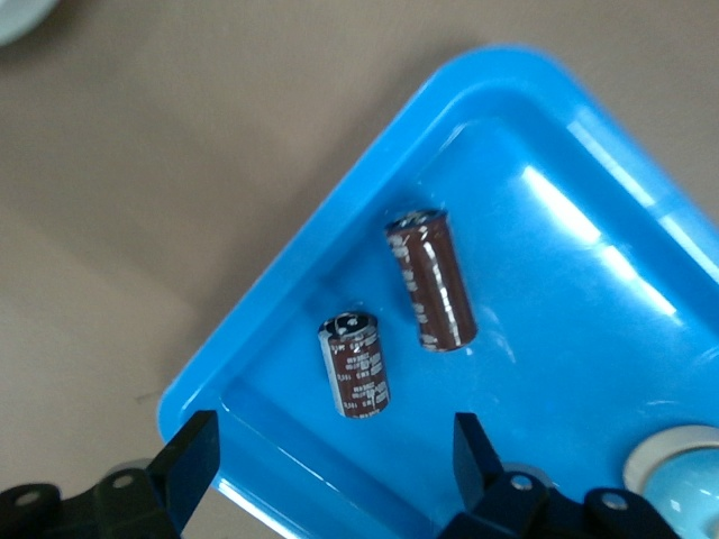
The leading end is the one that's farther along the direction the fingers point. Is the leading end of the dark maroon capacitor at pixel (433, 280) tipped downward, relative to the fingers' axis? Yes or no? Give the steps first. Ends: lower (453, 349); upper (412, 212)
Axis, upper to lower (right, down, forward): (0.32, 0.88, 0.34)
Fingers: (0.01, -0.08, 1.00)
Result: yes
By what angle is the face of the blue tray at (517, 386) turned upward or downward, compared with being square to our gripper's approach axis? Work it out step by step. Normal (right, down, forward): (-0.09, 0.35, -0.93)
Fingers: (0.01, -0.08, 1.00)
Result: down by 16°
